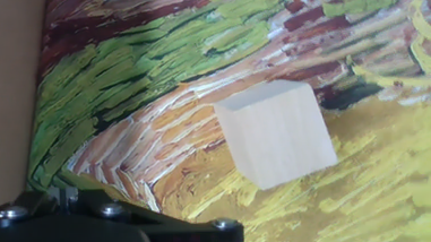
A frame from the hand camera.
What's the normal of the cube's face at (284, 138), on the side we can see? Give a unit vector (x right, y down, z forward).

(0.27, 0.18, -0.95)

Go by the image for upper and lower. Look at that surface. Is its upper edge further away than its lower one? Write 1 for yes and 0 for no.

0

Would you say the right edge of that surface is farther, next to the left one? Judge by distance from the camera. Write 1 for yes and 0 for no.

1

